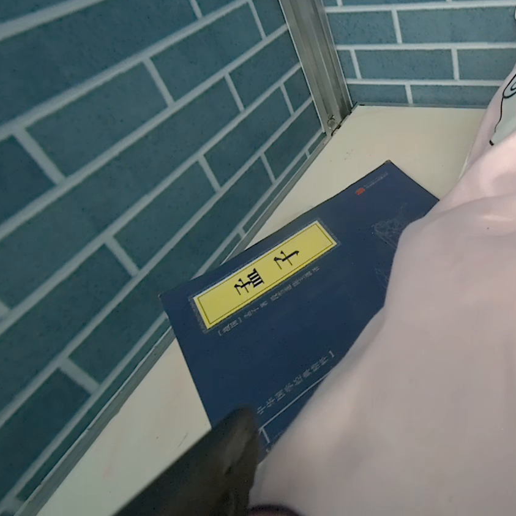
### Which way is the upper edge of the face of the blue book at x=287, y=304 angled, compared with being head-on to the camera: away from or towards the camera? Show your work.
Normal (right, down, forward): (-0.41, -0.66, -0.63)
Result: away

